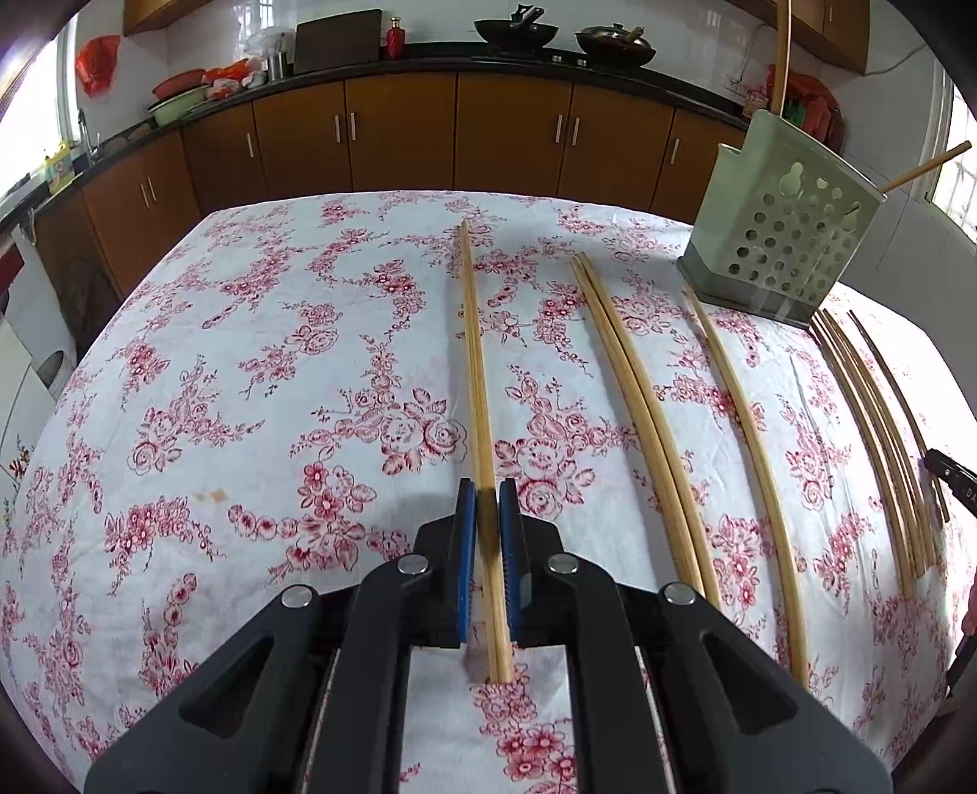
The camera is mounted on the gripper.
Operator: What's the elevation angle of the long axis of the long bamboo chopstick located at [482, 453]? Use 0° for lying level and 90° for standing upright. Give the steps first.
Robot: Ends: upper [464, 221]; lower [502, 683]
Axis, lower to upper (right, down, forward): x=-0.08, y=-0.77, z=0.63
Up: x=0.07, y=-0.62, z=-0.78
Result: 1 deg
